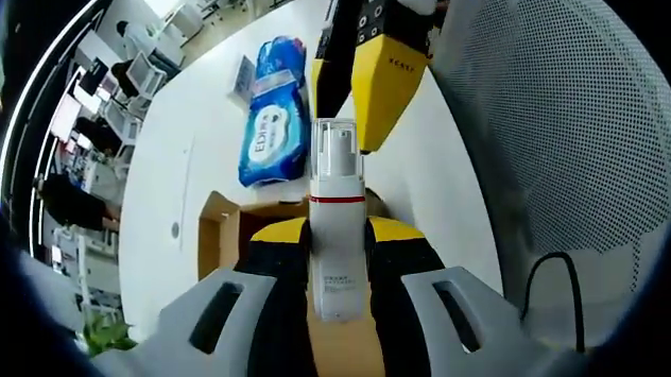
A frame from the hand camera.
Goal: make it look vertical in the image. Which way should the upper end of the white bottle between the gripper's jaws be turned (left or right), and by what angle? turn it 3 deg right
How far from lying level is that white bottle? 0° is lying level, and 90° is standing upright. 15 deg
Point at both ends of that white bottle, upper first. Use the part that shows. [332, 118] and [342, 321]
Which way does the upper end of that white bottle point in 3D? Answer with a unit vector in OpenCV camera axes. (-0.04, -1.00, -0.01)
